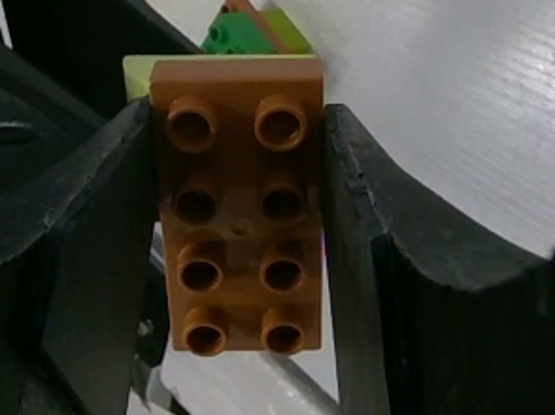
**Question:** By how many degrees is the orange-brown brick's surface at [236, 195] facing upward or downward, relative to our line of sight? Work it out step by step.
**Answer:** Normal (right, down, forward): (0.02, 0.53, -0.85)
Result: 31° down

